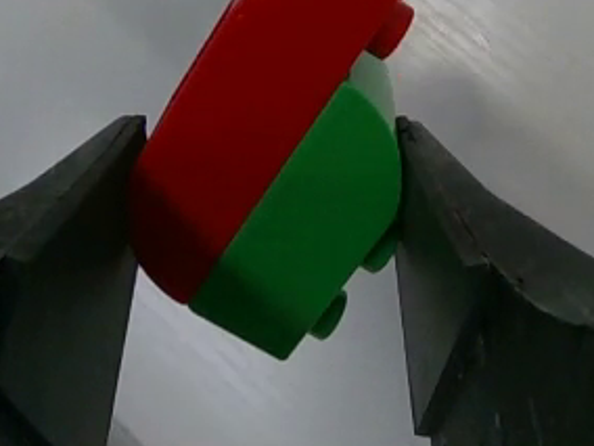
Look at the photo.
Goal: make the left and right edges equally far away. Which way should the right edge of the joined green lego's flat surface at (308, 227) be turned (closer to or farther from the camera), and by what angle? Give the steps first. Normal (right, down, forward): [-0.04, 0.47, -0.88]
Result: turn it farther from the camera by 2°
